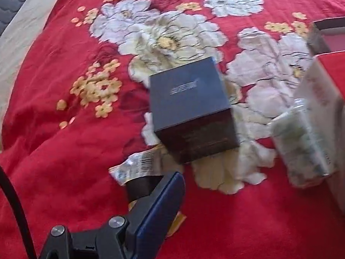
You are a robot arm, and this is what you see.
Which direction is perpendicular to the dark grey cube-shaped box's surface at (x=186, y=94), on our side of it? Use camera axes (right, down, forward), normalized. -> (-0.34, -0.50, -0.80)
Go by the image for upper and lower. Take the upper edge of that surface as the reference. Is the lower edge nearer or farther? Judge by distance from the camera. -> Nearer.
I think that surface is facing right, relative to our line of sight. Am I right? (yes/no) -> No.
